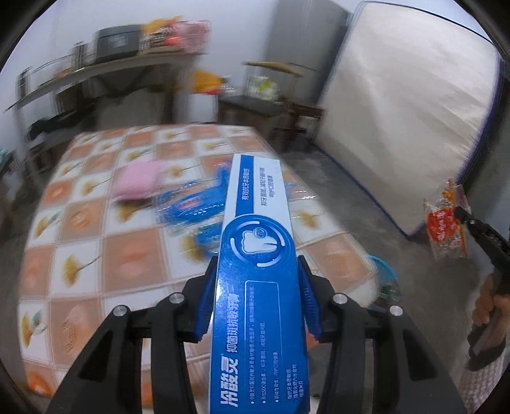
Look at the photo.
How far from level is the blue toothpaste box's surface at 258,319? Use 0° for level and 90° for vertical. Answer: 3 degrees
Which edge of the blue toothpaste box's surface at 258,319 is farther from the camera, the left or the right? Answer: The right edge
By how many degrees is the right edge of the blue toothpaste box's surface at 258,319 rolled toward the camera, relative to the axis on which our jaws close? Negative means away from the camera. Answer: -6
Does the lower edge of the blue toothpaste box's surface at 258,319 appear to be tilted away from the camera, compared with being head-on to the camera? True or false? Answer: False
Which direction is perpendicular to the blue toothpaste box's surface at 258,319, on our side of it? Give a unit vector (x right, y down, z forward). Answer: x=0.12, y=-0.74, z=-0.66
